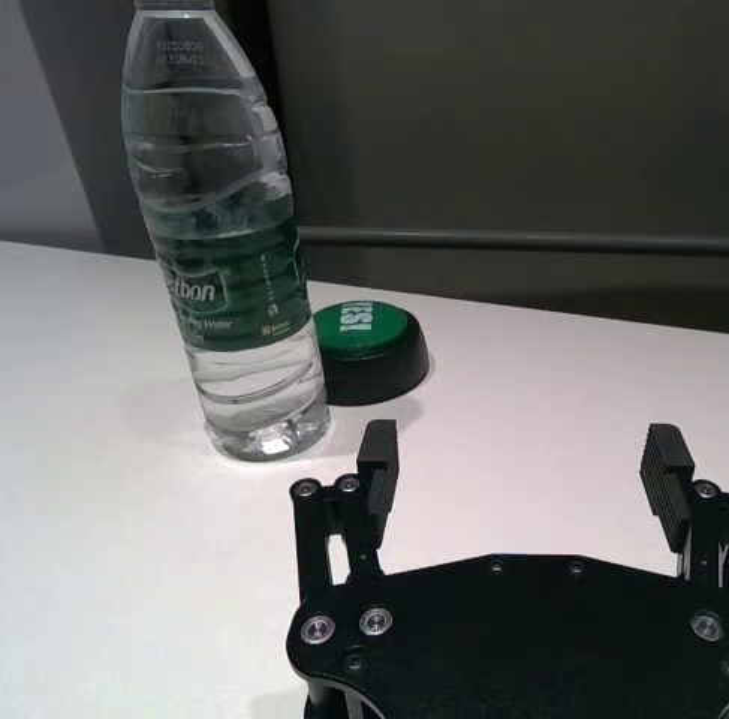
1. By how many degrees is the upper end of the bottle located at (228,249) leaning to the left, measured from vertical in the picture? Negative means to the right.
14
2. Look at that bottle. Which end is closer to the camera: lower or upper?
the upper end
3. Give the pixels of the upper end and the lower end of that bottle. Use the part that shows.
(167,0) and (280,457)
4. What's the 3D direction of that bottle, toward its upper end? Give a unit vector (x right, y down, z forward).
[-0.12, -0.87, -0.47]
